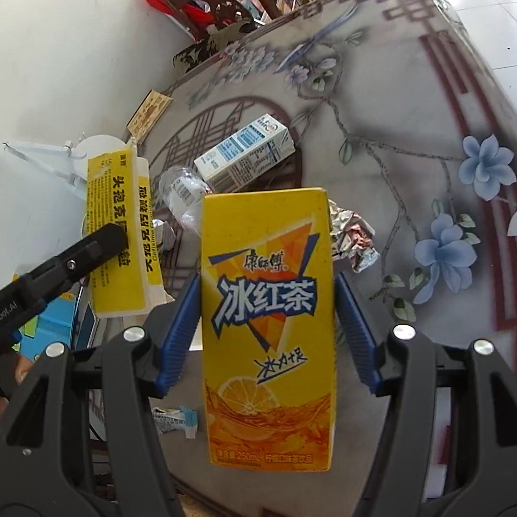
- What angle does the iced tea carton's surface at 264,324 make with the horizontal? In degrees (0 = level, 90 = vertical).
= 31 degrees
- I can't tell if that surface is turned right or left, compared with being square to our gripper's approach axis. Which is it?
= left
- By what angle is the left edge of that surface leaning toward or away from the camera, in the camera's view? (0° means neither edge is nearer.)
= away from the camera by 8 degrees
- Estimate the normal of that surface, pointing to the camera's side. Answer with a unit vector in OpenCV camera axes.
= (-0.16, -0.08, -0.98)
